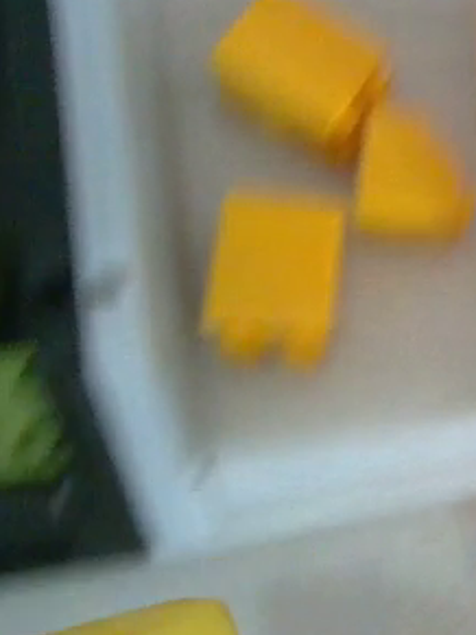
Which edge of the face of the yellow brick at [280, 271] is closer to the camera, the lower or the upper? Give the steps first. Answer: Normal (right, down, forward): (-0.04, -0.24, -0.97)
Result: The lower edge.
